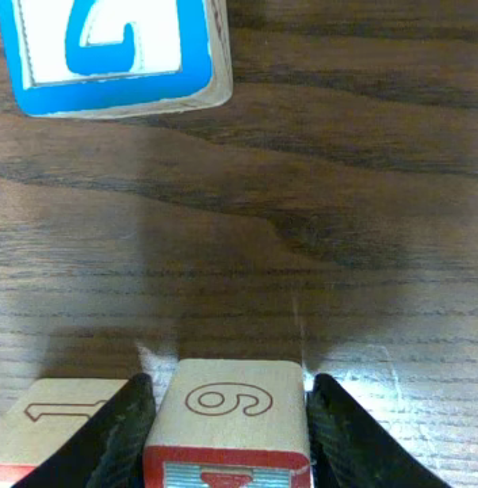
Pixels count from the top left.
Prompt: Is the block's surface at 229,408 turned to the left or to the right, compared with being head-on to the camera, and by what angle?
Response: 5 degrees left

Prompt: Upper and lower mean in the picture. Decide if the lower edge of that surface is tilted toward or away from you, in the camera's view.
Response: Toward

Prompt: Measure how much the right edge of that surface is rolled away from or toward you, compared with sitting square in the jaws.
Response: 4 degrees toward

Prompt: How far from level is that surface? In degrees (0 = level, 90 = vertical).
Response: 90 degrees

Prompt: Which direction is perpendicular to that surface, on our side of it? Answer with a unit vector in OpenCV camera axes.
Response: [-0.05, -0.97, -0.25]

